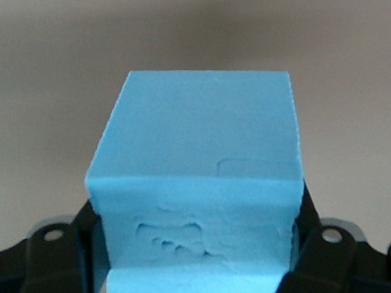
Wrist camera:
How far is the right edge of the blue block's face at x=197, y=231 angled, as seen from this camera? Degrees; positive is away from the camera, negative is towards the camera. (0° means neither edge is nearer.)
-5
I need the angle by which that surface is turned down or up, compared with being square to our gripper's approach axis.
13° down
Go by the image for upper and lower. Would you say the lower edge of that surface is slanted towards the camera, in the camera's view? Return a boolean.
false
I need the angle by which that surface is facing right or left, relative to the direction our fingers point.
0°
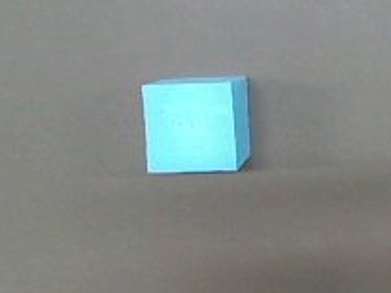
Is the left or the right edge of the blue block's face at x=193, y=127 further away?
left
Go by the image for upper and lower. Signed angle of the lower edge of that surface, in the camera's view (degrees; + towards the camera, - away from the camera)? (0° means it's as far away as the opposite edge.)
-11
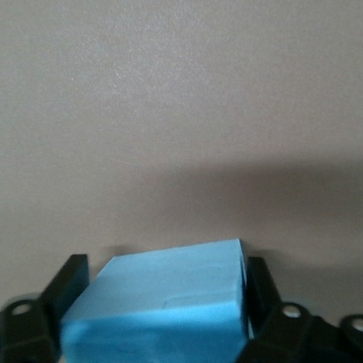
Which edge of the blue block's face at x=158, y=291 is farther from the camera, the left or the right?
left
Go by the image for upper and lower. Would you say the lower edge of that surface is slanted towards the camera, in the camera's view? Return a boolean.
true
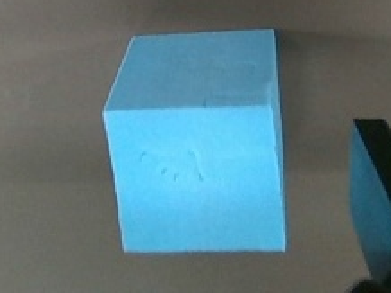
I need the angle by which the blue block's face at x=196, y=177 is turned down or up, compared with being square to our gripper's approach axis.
8° down
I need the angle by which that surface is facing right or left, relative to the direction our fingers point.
6° left
